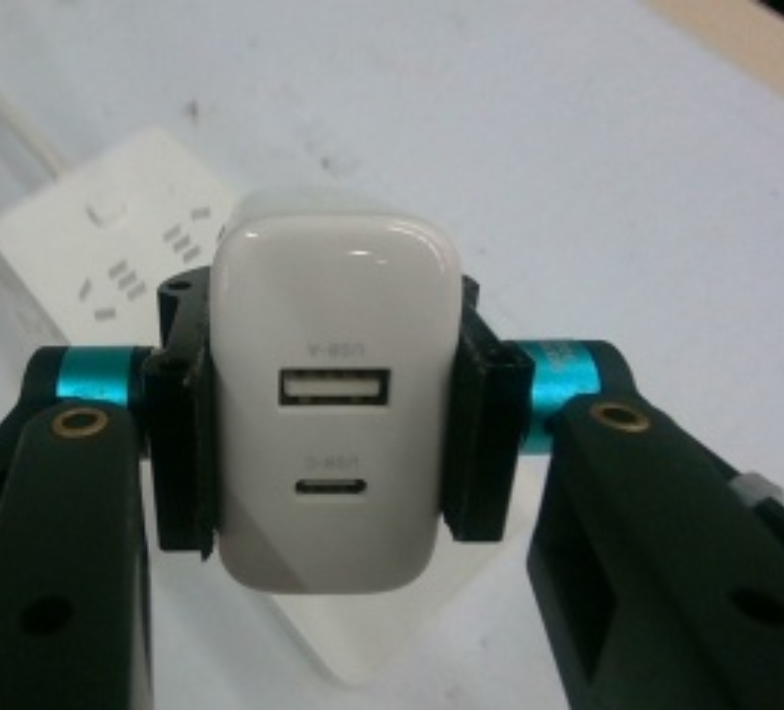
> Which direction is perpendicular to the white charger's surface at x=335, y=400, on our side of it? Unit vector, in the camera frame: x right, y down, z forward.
x=0.17, y=0.27, z=-0.95
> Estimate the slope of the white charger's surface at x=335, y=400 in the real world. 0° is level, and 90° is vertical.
43°
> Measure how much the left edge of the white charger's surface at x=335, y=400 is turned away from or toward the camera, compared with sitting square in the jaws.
Away from the camera by 2°
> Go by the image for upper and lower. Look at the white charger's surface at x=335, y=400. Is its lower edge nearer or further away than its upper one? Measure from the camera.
Further away
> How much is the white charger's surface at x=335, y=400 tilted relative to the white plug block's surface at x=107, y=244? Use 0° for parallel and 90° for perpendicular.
42°
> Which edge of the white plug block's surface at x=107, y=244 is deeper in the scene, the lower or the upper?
The upper edge
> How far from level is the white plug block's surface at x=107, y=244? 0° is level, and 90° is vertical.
1°
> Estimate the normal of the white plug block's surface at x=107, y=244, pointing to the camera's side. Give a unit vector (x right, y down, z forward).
x=0.14, y=-0.45, z=-0.88
